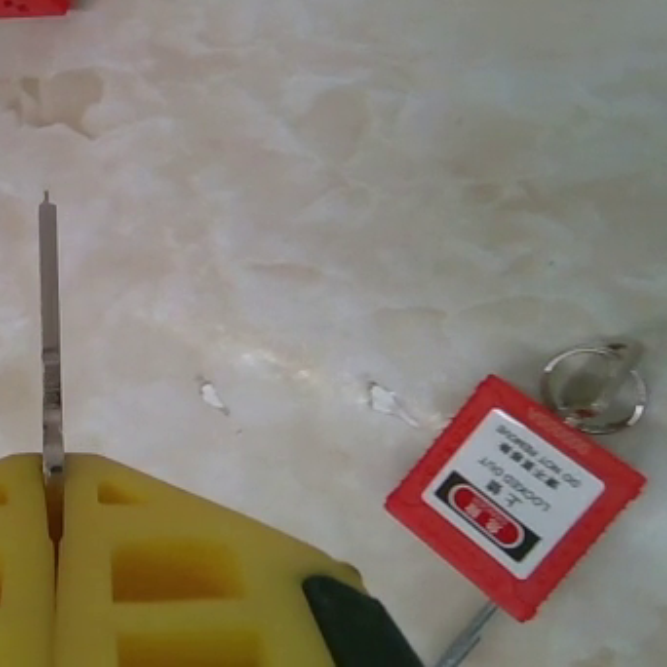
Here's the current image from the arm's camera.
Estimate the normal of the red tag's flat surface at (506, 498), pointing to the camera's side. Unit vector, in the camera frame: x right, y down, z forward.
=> [-0.20, -0.10, -0.98]
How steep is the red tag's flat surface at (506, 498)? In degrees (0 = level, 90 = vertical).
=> 2°
